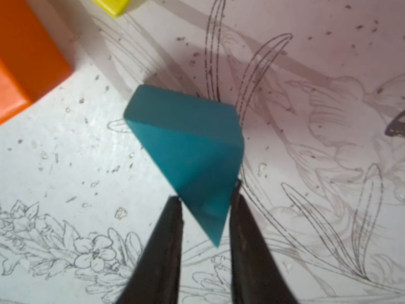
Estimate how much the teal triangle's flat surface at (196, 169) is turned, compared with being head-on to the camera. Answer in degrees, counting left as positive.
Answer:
1
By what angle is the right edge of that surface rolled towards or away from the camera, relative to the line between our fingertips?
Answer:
away by 1°
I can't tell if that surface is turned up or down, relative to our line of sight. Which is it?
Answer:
down
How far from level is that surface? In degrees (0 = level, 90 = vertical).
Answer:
1°
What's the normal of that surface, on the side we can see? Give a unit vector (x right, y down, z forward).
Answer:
x=0.00, y=0.54, z=-0.84
